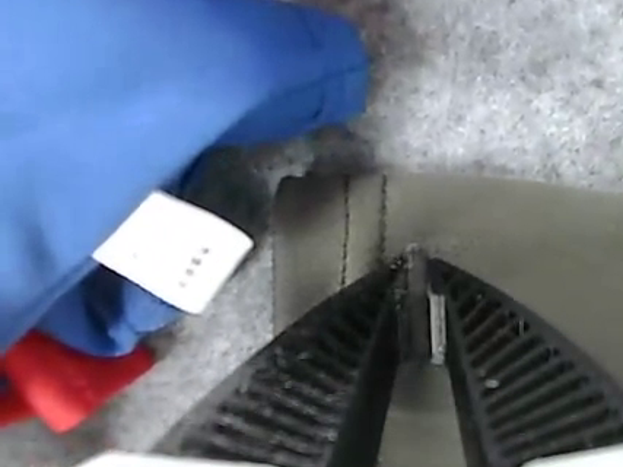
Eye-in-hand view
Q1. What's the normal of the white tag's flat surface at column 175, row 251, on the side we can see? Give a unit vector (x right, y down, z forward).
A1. [0.01, 0.28, -0.96]

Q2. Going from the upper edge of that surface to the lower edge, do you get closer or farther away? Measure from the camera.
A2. Farther away

